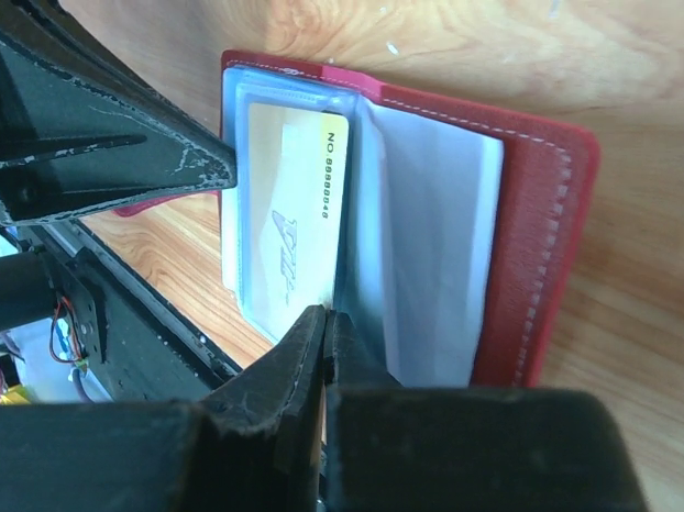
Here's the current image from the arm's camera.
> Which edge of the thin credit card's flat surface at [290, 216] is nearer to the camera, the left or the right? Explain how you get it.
Normal (right, down, forward): [-0.75, 0.18, -0.63]
Result: Right.
